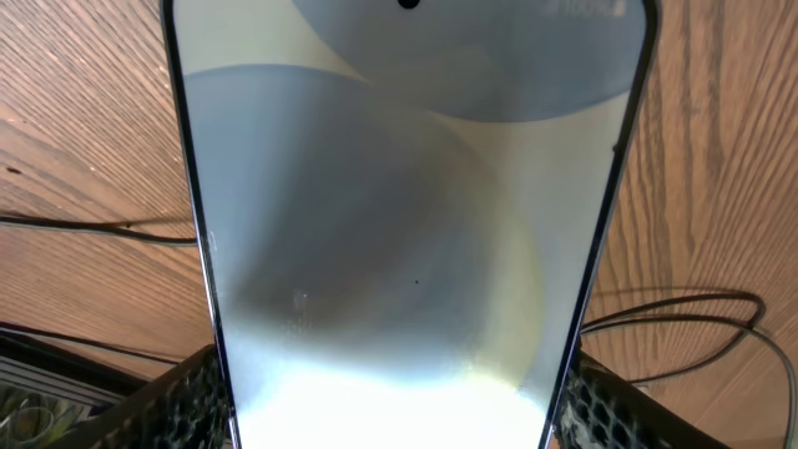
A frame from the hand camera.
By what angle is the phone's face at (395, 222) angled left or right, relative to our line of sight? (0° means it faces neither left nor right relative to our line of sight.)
Left by 2 degrees.
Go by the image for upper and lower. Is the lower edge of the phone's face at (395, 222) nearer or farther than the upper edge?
Farther.
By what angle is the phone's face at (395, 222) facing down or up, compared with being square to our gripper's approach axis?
Up by 4 degrees.
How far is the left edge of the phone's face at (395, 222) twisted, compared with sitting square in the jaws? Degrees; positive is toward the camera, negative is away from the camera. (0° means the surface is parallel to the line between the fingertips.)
-1
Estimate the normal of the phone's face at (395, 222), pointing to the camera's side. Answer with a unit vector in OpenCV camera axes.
x=-0.03, y=0.37, z=-0.93
